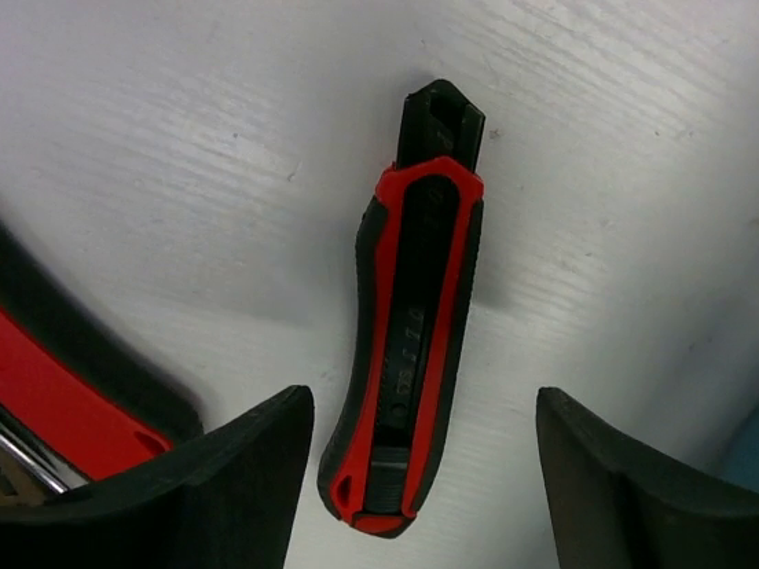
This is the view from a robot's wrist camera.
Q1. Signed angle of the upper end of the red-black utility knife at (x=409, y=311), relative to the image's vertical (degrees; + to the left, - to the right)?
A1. -9

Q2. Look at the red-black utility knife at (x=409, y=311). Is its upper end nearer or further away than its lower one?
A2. nearer

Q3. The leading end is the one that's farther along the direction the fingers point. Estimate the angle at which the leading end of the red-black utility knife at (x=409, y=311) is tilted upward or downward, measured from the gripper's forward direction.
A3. up by 69 deg

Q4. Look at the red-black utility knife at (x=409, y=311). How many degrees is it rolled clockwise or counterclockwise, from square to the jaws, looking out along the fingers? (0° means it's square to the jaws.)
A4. CW by 11 deg

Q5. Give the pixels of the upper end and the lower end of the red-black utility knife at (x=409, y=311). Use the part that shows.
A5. (x=445, y=80) and (x=375, y=535)

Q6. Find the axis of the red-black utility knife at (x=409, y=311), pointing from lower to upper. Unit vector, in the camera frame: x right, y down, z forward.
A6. x=0.11, y=-0.90, z=-0.42

